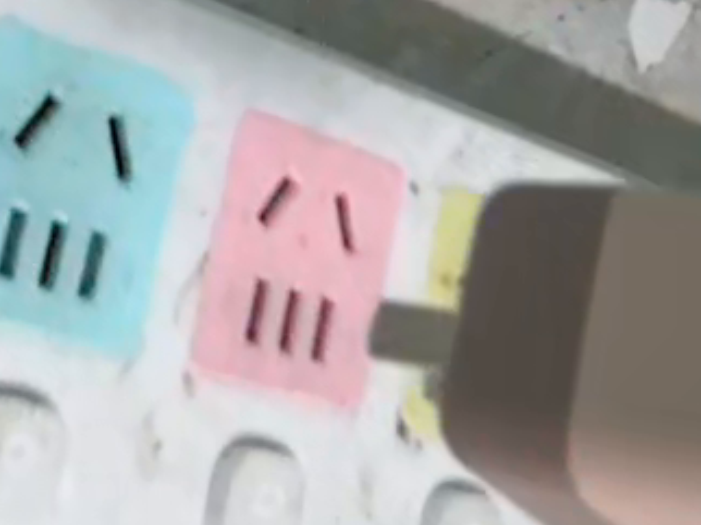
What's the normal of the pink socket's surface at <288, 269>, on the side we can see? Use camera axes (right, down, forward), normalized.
x=0.72, y=0.15, z=-0.68
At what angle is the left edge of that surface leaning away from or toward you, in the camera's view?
44° toward.
